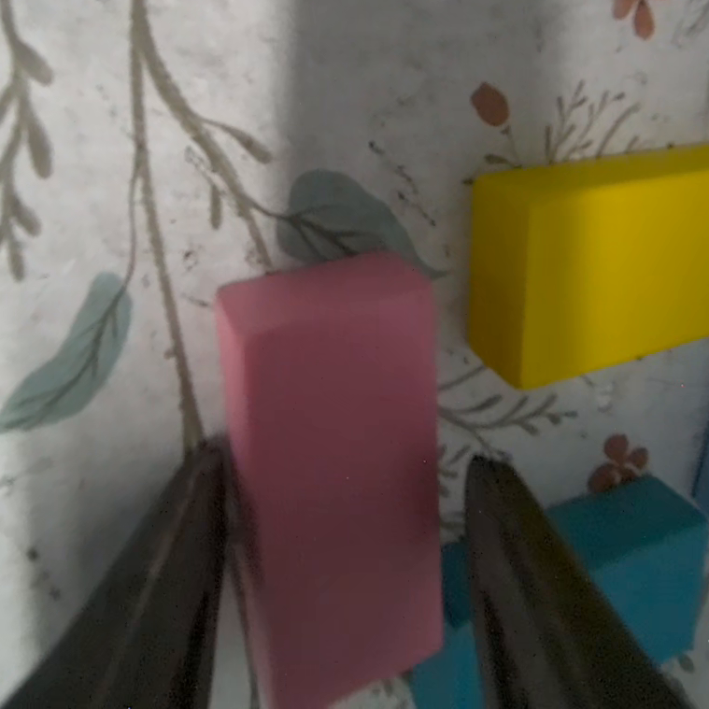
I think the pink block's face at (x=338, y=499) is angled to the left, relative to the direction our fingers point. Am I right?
no
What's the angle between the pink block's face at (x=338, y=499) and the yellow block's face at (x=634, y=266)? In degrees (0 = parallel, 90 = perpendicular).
3°
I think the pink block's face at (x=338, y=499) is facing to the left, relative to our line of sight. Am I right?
no
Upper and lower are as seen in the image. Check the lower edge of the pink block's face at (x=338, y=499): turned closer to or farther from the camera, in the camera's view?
farther
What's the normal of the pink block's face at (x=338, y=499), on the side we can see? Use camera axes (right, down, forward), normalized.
(0.38, 0.42, -0.83)
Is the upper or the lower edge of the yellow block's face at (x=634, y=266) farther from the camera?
lower
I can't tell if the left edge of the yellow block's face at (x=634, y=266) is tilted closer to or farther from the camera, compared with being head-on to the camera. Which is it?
closer
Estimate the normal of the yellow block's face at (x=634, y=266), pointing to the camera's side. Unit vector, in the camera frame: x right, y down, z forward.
(0.39, 0.46, -0.80)
